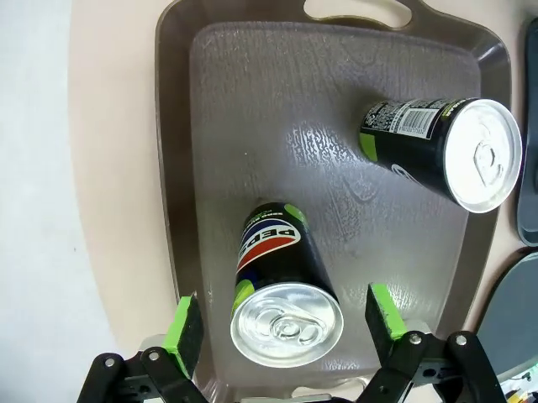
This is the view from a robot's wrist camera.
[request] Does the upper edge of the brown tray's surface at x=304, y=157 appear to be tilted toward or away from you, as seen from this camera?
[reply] toward
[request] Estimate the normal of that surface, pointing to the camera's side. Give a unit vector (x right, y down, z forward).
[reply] (0.04, 0.30, -0.95)
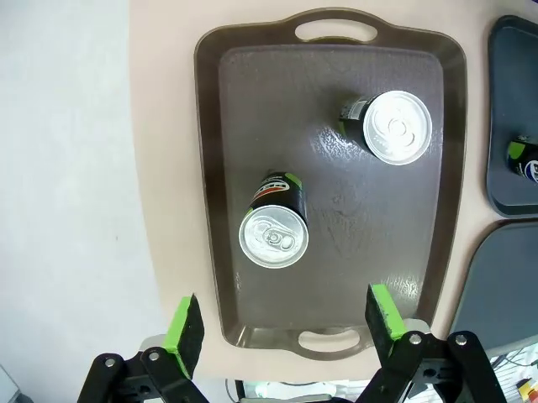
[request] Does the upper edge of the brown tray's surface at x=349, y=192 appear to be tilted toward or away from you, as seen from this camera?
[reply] toward
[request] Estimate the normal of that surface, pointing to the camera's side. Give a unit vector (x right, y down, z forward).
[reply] (-0.08, 0.31, -0.95)
